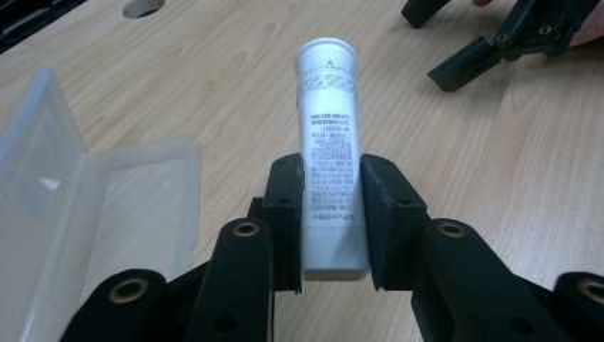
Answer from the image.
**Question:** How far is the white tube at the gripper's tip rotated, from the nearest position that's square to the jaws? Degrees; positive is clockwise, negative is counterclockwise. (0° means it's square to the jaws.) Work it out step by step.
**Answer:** Ends: upper (319,38); lower (339,280)
Axis, lower to upper (right, down, forward): x=-0.04, y=-0.92, z=0.39
Fingers: x=0.00, y=-0.30, z=0.95
Result: -3

